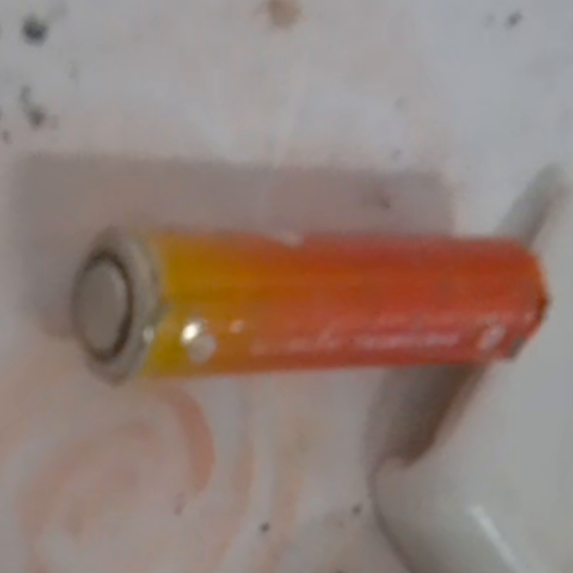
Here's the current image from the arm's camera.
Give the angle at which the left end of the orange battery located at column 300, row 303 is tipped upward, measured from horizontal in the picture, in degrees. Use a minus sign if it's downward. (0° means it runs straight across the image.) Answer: -2
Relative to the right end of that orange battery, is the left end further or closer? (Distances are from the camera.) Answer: closer
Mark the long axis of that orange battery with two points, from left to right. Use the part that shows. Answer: column 72, row 310 and column 548, row 295
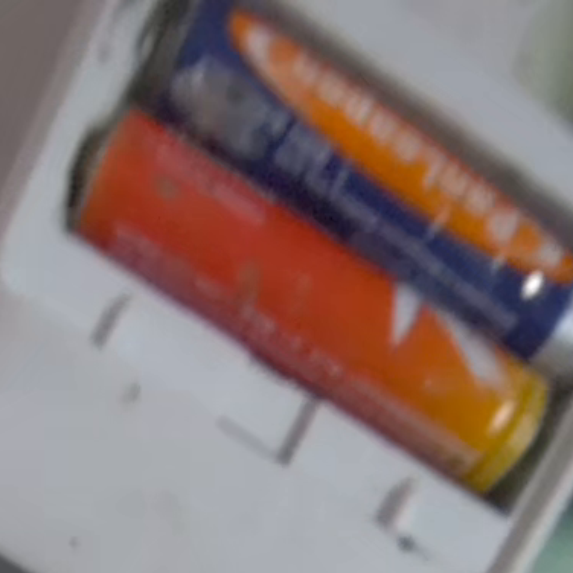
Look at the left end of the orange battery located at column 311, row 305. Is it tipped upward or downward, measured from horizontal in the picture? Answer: up
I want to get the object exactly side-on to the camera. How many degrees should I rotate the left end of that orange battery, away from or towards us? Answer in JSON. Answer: {"turn": "away", "degrees": 5}
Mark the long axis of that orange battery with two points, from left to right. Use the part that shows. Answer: column 90, row 152 and column 525, row 453
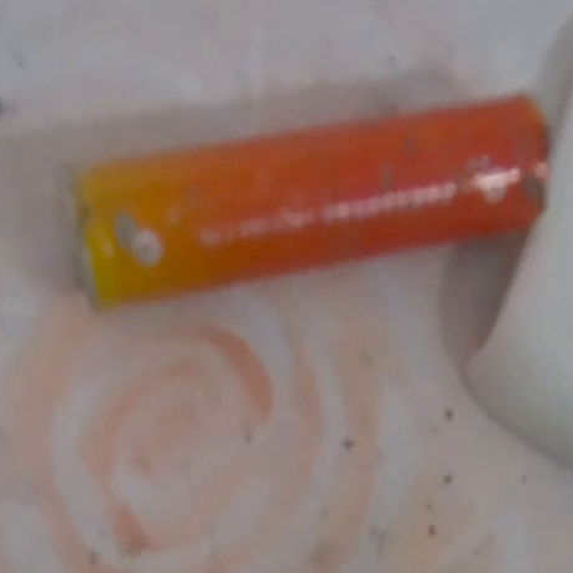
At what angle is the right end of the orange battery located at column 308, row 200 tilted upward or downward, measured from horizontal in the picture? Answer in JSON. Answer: {"direction": "up", "degrees": 10}
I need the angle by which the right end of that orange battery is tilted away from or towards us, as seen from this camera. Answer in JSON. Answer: {"direction": "away", "degrees": 16}
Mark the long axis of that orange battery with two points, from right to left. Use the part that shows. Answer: column 547, row 158 and column 71, row 242
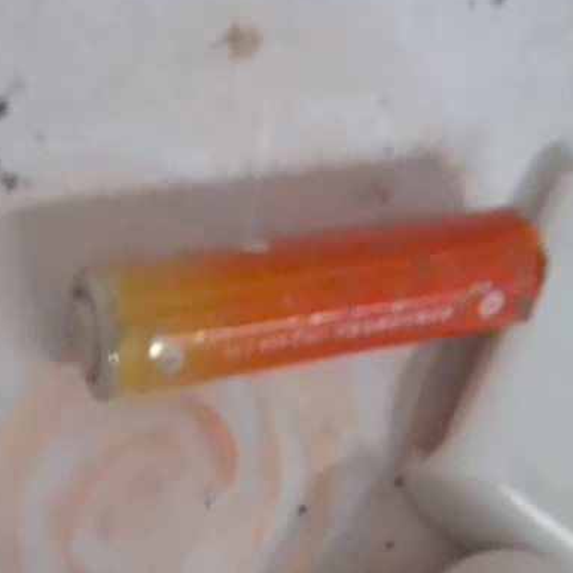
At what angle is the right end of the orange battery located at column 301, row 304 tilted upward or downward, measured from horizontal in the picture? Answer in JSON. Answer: {"direction": "up", "degrees": 11}
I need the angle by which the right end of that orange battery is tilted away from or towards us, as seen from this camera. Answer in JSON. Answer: {"direction": "away", "degrees": 29}
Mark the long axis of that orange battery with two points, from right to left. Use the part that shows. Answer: column 546, row 256 and column 74, row 348
